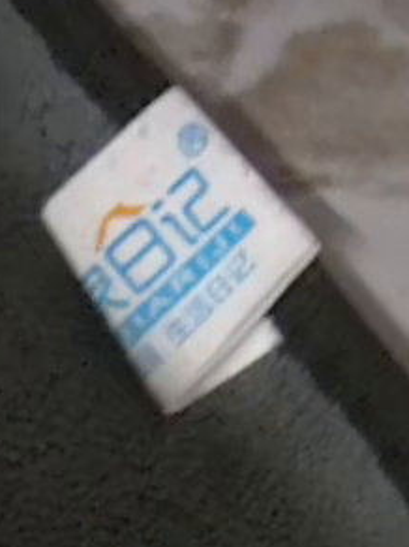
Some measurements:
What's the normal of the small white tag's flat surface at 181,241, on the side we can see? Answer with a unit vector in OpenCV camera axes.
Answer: [-0.13, -0.30, -0.95]
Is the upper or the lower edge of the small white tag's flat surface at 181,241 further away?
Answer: upper
